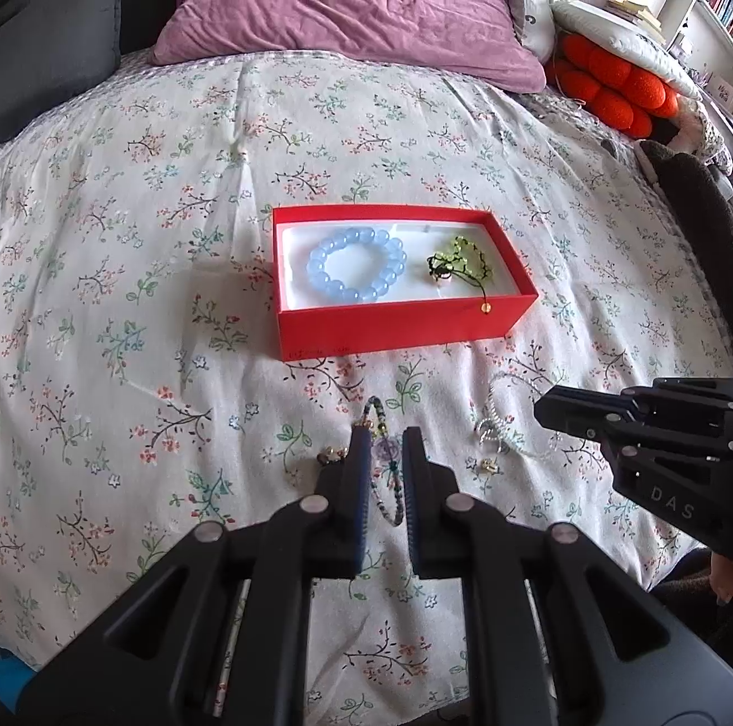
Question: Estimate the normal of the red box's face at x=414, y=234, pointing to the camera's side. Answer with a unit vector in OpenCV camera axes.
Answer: [0.17, -0.35, -0.92]

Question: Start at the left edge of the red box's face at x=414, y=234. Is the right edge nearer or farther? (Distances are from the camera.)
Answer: Farther.

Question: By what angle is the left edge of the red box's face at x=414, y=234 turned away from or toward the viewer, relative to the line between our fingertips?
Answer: 12° toward.

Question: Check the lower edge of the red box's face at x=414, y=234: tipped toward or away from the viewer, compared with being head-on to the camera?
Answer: Toward.

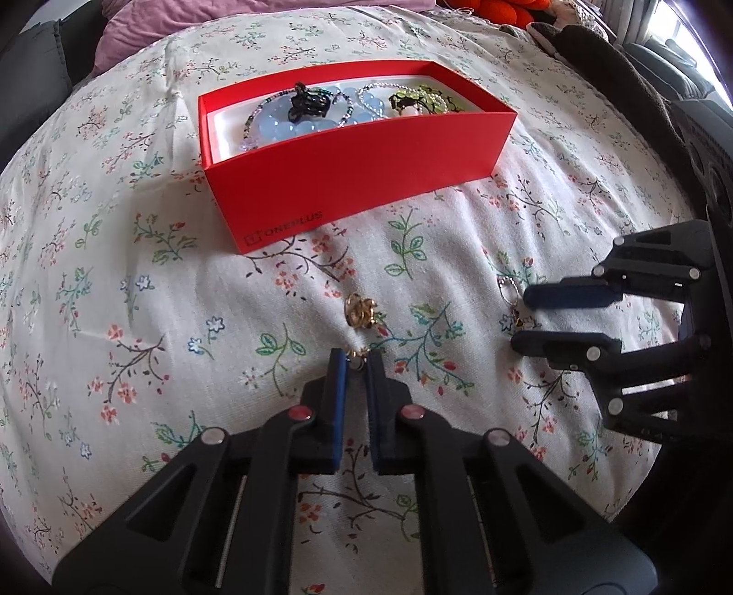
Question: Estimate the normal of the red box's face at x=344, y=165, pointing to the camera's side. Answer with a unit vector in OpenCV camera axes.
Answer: [0.45, 0.81, -0.37]

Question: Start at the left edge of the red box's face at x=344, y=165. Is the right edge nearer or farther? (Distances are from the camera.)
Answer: Farther.

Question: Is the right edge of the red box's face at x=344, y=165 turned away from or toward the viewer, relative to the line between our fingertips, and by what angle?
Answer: 26° away.

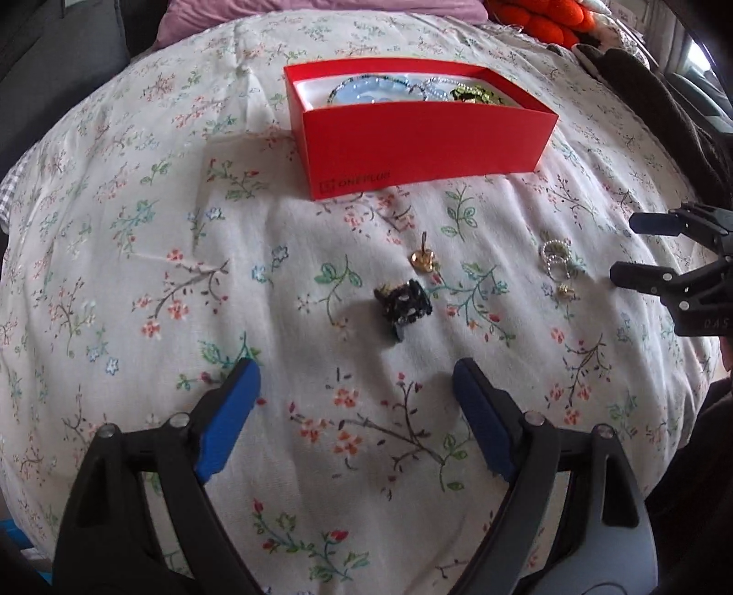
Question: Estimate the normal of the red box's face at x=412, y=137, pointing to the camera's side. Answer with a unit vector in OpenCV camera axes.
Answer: [0.31, 0.85, -0.43]

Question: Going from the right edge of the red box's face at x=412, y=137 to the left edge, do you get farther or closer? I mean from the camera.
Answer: Closer.

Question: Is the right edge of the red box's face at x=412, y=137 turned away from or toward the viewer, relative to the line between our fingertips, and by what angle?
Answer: 17° away.

